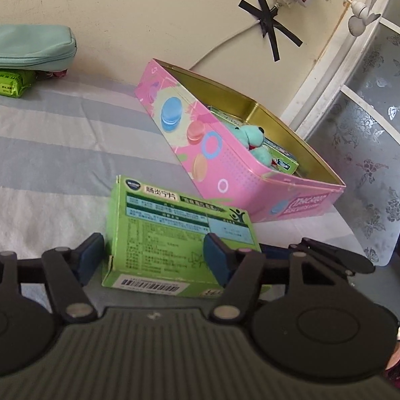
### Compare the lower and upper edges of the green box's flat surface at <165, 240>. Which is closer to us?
lower

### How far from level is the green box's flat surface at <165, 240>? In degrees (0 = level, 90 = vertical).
4°

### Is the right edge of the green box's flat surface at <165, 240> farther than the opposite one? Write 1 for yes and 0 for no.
1

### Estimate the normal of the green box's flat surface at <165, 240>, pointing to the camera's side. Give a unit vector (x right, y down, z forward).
[0.52, -0.62, -0.58]

